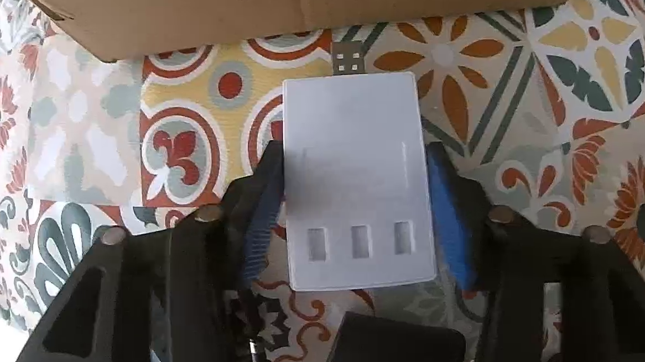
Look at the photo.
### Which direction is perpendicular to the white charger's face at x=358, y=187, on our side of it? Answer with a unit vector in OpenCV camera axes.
x=-0.08, y=-0.05, z=-1.00

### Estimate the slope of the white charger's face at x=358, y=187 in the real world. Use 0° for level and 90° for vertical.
0 deg

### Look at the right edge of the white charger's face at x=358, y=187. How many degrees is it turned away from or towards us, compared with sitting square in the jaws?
0 deg

